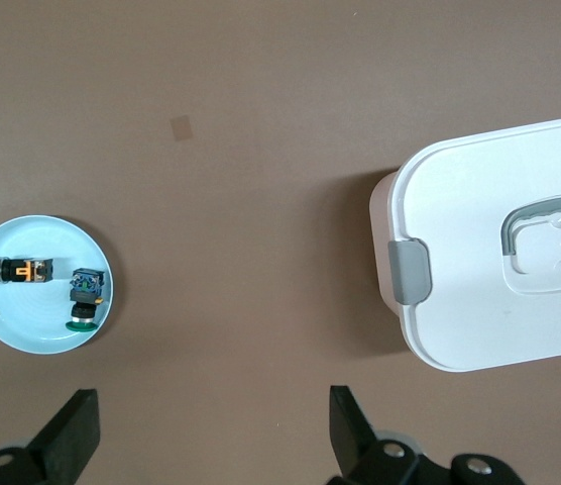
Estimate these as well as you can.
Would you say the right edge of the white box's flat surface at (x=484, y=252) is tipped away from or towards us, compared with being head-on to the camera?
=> Away from us.
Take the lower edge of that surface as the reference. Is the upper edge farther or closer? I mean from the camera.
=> Closer.
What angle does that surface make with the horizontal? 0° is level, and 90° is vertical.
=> 1 degree.
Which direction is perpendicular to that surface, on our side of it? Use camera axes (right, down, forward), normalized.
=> [0.15, 0.12, -0.98]
